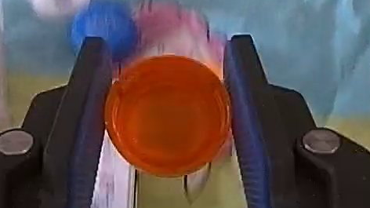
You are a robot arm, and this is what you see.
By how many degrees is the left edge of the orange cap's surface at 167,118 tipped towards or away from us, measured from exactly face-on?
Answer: away by 4°
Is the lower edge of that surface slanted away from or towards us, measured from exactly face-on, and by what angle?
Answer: away by 6°
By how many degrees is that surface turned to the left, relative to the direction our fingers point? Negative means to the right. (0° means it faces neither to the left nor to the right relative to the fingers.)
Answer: 4
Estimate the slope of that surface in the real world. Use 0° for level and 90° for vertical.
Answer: 29°
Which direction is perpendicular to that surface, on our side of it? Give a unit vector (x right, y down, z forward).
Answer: (-0.03, 0.08, -1.00)
